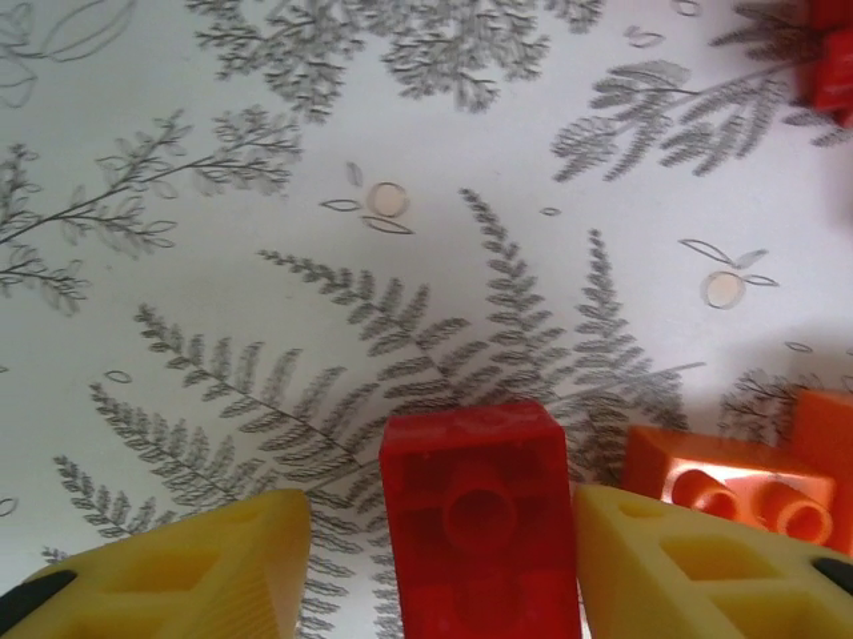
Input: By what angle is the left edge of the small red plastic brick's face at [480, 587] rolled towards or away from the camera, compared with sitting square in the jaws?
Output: Towards the camera by 3 deg.
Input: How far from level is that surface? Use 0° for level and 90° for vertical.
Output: 4 deg.
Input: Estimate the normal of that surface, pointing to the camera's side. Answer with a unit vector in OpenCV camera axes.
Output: x=0.03, y=0.03, z=-1.00
